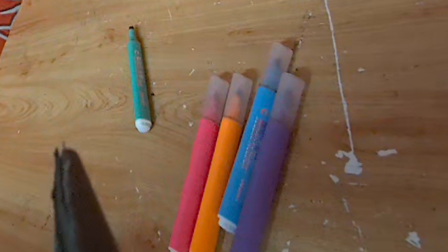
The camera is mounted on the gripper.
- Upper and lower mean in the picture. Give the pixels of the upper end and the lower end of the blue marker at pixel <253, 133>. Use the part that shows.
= <281, 44> and <224, 229>
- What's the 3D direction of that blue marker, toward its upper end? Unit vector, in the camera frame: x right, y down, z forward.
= [0.38, -0.90, 0.19]
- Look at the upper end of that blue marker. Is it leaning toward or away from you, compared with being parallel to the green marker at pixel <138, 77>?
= toward me
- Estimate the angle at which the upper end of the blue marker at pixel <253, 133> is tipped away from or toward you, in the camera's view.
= 12° away from me
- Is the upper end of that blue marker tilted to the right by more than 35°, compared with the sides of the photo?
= no
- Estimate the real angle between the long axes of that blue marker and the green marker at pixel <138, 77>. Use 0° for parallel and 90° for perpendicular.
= 39°
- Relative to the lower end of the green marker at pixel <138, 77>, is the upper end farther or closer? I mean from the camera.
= farther
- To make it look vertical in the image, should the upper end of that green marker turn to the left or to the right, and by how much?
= turn it 7° to the right
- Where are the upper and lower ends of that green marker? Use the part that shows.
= <132, 26> and <145, 132>
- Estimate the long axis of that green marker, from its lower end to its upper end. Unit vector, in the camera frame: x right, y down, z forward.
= [-0.18, -0.83, 0.53]
